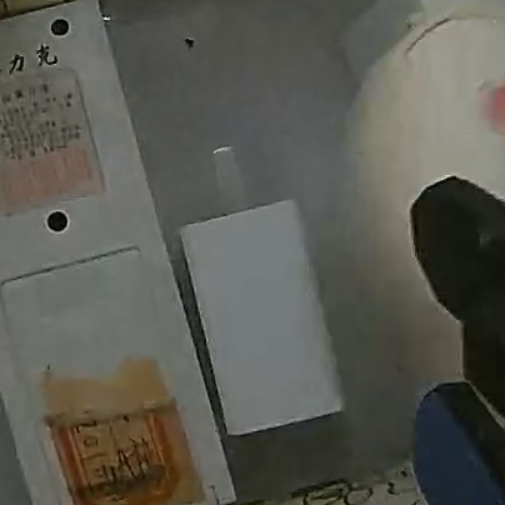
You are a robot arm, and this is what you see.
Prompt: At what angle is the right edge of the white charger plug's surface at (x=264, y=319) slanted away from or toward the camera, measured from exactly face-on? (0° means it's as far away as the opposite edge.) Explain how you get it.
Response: Normal (right, down, forward): [0.09, -0.07, -0.99]
Result: 6° away

